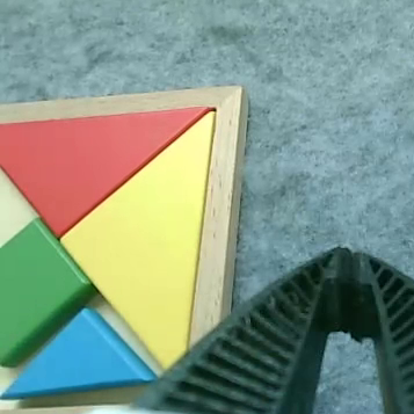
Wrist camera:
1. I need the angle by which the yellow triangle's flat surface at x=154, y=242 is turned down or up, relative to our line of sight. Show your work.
Normal (right, down, forward): (-0.36, -0.36, -0.86)
Result: up by 20°
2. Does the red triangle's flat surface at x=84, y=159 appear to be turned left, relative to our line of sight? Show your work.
Normal (right, down, forward): (-0.38, -0.38, -0.84)
Result: yep
